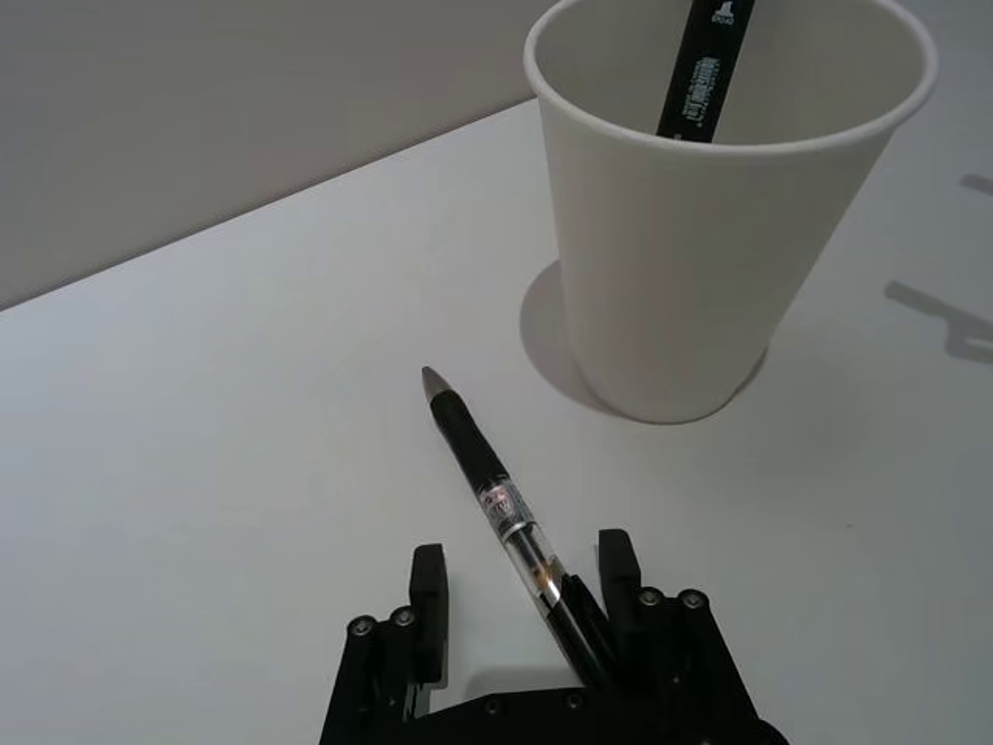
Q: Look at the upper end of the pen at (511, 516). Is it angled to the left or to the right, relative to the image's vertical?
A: Left
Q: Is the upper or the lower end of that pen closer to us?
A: Lower
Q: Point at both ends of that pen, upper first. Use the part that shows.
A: (425, 367) and (609, 684)
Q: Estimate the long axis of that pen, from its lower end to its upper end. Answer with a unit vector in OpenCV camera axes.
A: [-0.46, -0.68, 0.57]
